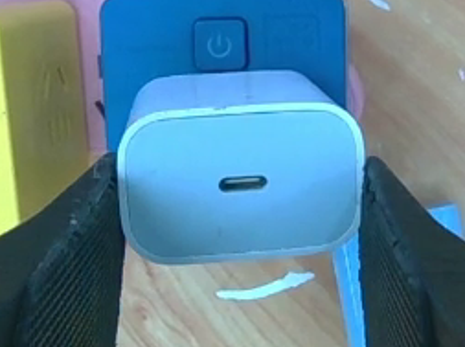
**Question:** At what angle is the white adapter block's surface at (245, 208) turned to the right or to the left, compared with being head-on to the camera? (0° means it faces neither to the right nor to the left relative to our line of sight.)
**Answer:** 4° to the right

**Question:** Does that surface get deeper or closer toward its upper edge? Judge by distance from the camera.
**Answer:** Closer

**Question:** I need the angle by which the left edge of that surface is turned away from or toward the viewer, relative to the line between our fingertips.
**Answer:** 6° toward the viewer

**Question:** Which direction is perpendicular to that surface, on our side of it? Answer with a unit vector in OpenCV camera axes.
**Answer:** (0.05, 0.16, -0.99)

